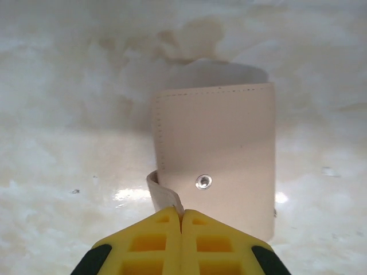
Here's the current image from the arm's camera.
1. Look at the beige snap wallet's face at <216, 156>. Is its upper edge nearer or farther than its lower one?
Nearer.
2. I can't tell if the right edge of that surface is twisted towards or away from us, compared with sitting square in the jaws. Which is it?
Away from us.
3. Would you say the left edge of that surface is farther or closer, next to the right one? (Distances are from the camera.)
Closer.
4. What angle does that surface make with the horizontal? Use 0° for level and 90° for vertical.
21°.
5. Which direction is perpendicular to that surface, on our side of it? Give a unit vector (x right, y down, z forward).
x=0.37, y=0.17, z=-0.91
